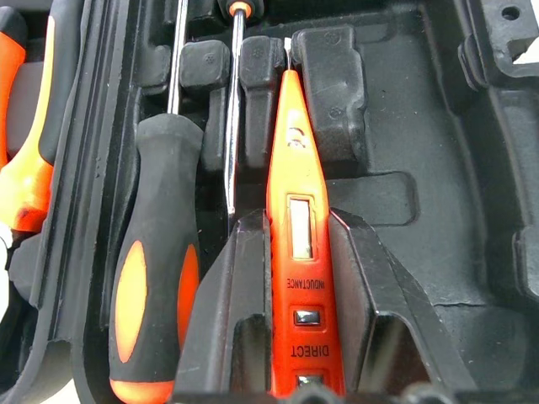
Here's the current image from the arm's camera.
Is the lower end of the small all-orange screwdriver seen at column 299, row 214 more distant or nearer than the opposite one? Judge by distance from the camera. Nearer.
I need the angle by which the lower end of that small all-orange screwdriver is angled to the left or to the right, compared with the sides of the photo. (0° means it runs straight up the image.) 3 degrees to the right.
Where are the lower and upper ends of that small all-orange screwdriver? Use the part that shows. column 309, row 396 and column 288, row 38
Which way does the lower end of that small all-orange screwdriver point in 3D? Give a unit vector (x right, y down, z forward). [0.01, 0.87, -0.49]
